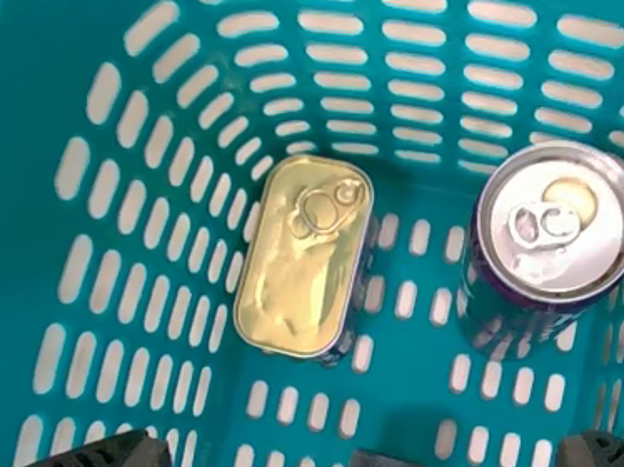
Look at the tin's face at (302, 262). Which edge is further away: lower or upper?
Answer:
the upper edge
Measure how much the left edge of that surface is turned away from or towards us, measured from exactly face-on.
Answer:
12 deg away from us
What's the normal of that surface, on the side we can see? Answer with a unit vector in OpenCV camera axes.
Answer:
(-0.19, -0.31, -0.93)
